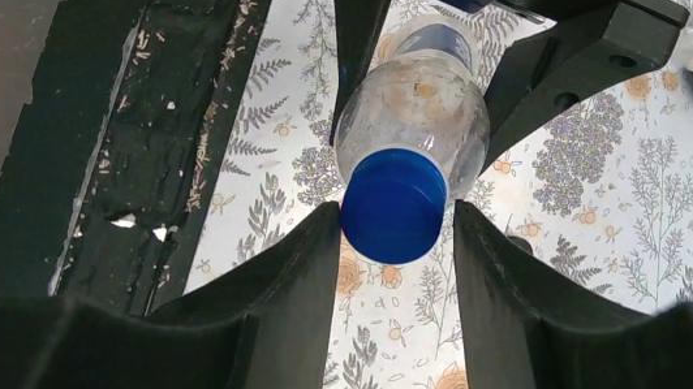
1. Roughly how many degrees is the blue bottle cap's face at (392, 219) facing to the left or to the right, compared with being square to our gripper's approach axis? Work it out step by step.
Normal (right, down, forward): (-0.23, 0.45, -0.86)
Fingers: (0.07, -0.82, 0.57)
Result: left by 8°
